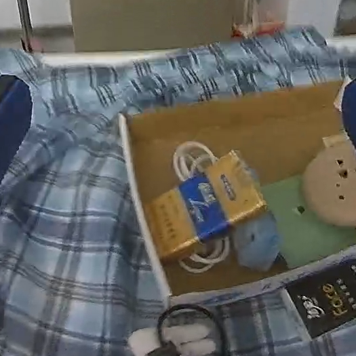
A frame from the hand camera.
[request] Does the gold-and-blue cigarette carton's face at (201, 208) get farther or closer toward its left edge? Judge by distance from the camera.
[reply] Farther
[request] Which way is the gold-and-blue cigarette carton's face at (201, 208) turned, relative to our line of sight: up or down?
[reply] Up
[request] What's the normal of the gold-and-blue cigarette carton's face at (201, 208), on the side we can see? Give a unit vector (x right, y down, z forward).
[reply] x=-0.48, y=-0.38, z=-0.79
